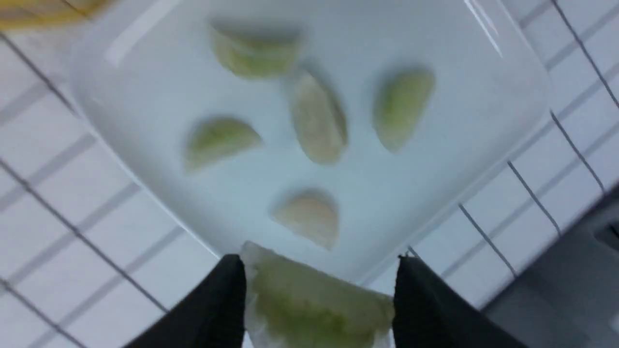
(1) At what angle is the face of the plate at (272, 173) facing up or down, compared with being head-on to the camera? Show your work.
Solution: Normal (right, down, forward): x=0.23, y=0.11, z=-0.97
Result: 6 deg down
